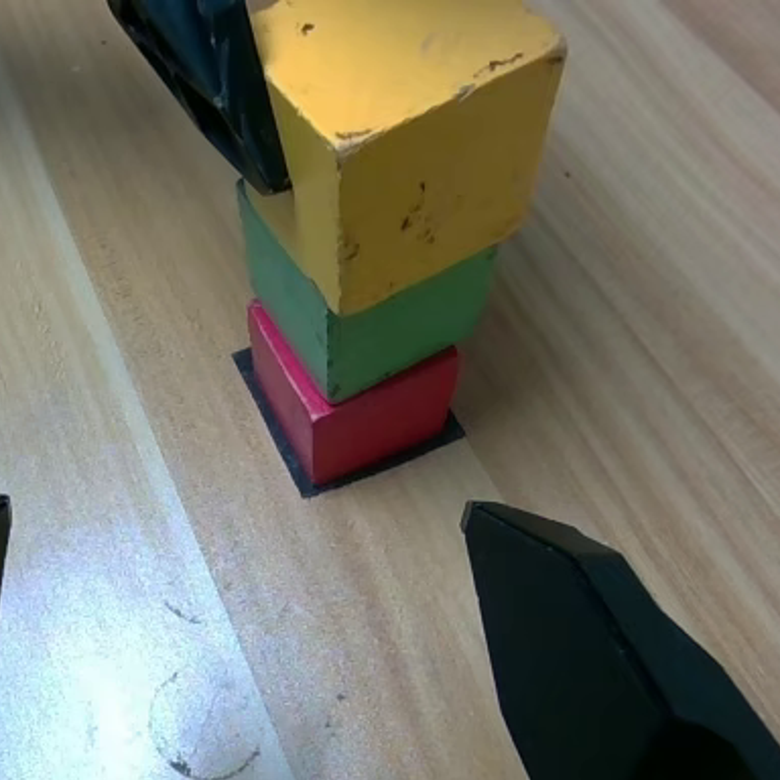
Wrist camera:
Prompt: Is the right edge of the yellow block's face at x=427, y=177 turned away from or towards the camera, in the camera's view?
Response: away from the camera

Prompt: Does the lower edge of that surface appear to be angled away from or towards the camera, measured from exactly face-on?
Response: away from the camera

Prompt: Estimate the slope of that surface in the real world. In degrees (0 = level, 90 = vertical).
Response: 82 degrees

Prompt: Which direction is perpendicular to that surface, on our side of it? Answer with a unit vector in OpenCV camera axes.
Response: (0.52, 0.67, -0.53)

